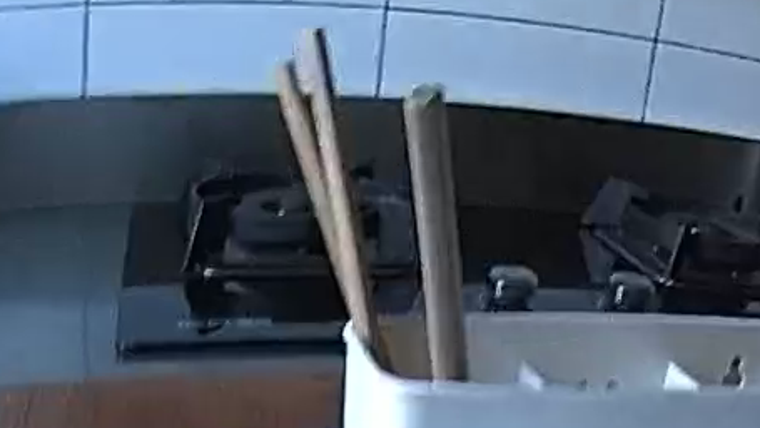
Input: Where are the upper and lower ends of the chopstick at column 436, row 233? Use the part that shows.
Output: column 424, row 85 and column 448, row 381
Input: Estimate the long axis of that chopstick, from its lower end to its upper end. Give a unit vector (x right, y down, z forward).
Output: x=-0.11, y=-0.81, z=-0.58
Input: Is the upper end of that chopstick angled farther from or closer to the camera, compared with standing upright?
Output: Closer.
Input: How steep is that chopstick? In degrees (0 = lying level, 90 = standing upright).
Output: 65 degrees.
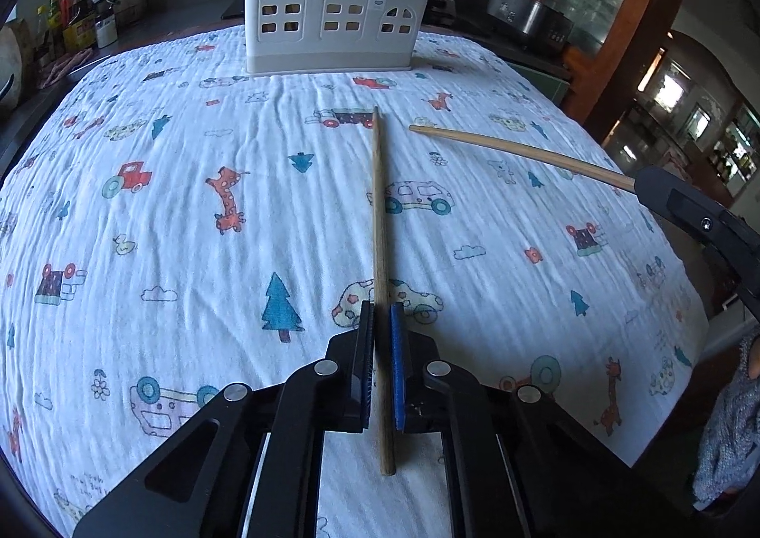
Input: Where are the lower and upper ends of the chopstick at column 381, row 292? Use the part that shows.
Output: column 387, row 476 and column 376, row 106
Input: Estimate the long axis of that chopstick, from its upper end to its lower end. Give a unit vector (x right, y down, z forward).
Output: x=0.02, y=0.88, z=-0.48
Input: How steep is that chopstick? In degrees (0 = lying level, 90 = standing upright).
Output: 1 degree.
